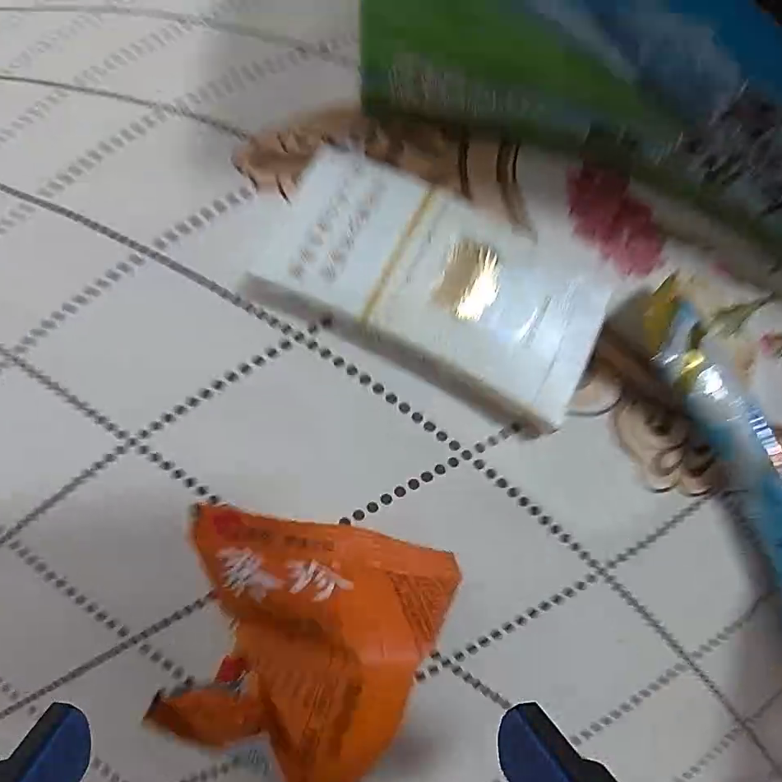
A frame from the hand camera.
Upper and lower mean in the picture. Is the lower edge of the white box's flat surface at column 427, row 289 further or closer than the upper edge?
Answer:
Closer.
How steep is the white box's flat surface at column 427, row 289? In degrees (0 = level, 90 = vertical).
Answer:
1 deg.
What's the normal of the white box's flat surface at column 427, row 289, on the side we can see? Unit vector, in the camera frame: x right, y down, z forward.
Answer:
[0.08, -0.15, -0.98]
